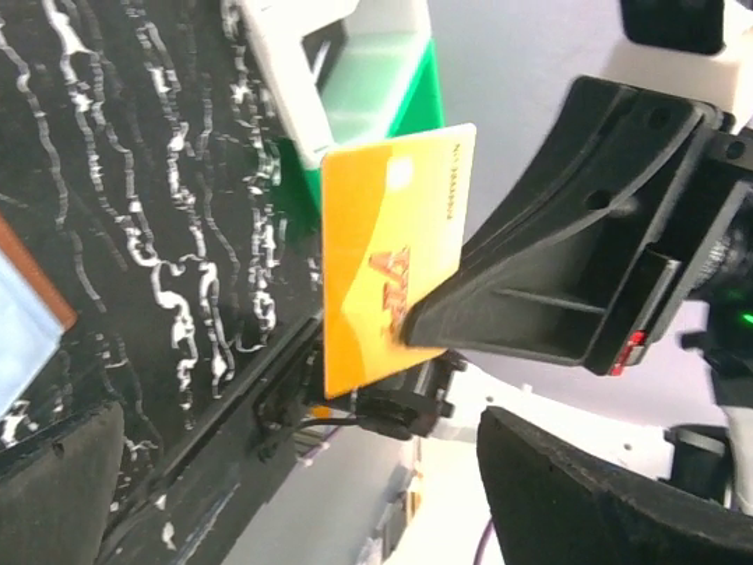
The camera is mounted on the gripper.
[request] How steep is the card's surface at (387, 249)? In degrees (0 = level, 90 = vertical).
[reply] 36 degrees
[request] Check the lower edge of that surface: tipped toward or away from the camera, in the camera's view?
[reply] Away
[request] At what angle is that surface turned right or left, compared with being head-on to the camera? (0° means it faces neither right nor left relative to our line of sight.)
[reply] Right by 36 degrees
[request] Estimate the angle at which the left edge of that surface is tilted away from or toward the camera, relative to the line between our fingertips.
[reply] Toward by 27 degrees
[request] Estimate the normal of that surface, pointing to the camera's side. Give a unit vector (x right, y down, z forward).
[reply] (0.53, 0.42, -0.74)
